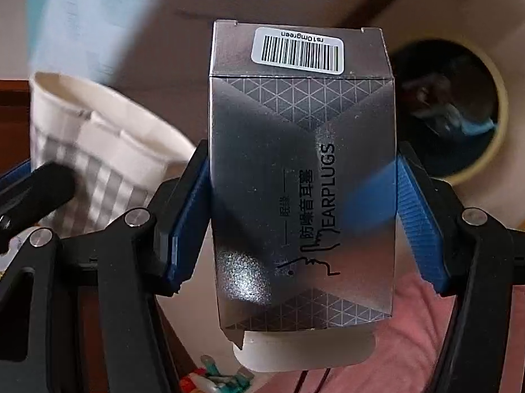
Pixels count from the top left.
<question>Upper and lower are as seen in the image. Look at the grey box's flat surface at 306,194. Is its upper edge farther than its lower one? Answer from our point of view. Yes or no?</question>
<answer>No.</answer>
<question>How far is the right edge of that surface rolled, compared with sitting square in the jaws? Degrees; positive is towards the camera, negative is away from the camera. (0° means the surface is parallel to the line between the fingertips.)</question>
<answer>-6</answer>
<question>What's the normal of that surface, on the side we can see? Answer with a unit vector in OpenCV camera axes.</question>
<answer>(-0.01, 0.18, -0.98)</answer>
